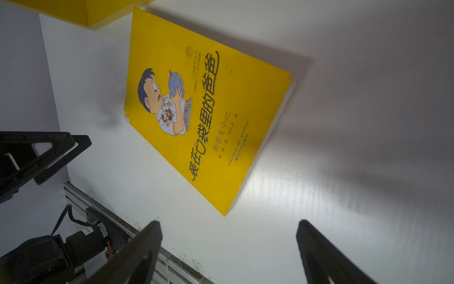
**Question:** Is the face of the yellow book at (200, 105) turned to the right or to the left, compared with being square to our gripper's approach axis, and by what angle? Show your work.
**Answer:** Normal (right, down, forward): (-0.52, 0.18, -0.83)
Fingers: (0.01, -0.46, 0.89)
Result: left by 32 deg

